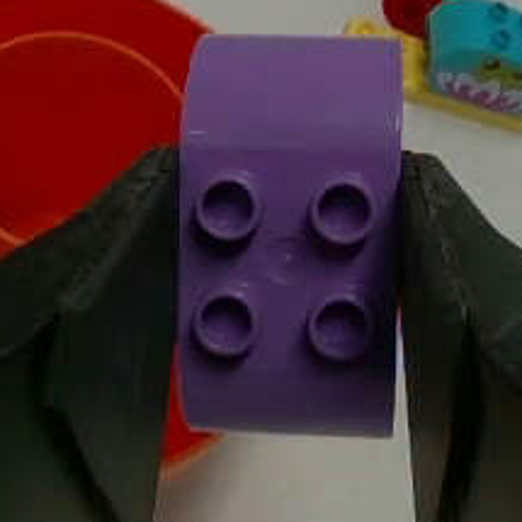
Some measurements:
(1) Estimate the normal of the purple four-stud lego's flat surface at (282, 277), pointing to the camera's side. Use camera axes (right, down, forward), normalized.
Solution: [-0.10, 0.15, -0.98]
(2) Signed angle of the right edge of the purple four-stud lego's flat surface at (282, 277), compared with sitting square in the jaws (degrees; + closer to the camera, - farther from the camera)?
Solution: 1
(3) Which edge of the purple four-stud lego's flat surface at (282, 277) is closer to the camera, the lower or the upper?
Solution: upper
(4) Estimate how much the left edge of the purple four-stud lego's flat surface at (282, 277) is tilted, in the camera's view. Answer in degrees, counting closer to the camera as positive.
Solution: -4
